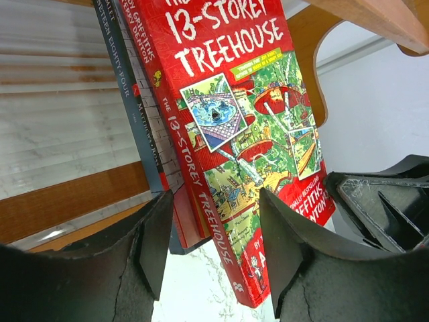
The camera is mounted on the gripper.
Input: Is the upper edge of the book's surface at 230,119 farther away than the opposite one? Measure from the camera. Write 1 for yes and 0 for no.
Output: 1
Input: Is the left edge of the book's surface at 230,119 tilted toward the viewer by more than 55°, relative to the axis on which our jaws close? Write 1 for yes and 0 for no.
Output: 0
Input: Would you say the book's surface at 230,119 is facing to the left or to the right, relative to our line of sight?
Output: to the right
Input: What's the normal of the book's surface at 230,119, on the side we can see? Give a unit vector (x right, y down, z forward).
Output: [0.59, -0.12, -0.80]
